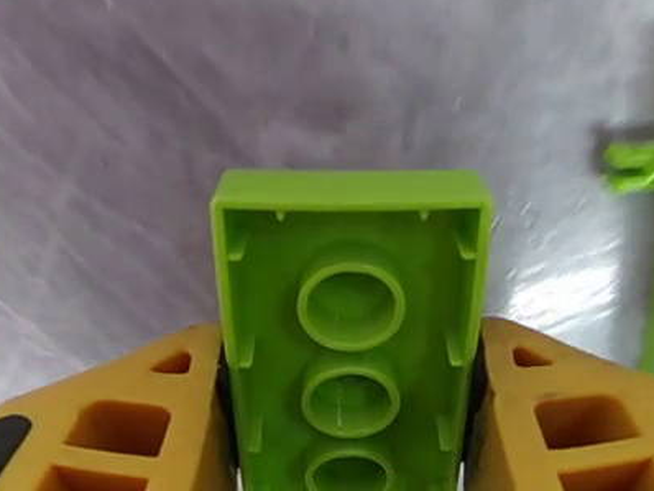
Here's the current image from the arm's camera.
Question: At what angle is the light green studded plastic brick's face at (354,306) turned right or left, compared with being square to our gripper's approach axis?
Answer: 0 deg

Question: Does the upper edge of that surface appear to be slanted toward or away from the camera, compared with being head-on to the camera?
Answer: toward the camera

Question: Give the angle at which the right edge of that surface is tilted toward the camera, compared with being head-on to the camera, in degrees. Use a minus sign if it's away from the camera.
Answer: 0

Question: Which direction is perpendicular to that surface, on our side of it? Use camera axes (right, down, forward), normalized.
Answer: x=-0.03, y=0.33, z=-0.94

